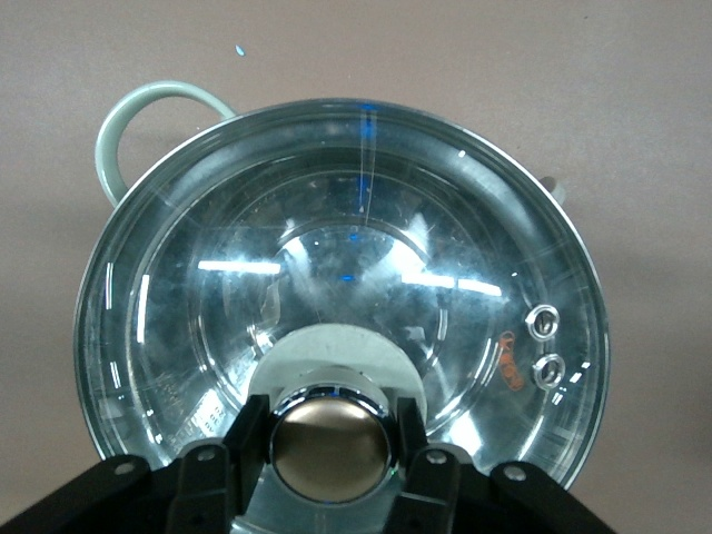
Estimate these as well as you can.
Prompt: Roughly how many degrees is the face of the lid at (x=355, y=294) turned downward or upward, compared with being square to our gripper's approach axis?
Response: down by 3°

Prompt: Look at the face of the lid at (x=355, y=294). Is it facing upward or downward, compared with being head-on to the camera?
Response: down

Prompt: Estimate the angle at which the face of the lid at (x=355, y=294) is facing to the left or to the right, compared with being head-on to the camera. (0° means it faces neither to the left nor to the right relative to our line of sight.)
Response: left by 6°

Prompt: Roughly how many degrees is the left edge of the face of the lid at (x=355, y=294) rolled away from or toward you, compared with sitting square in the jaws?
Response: away by 5°

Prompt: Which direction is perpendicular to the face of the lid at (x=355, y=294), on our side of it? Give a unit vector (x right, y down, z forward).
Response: [-0.10, 0.12, -0.99]

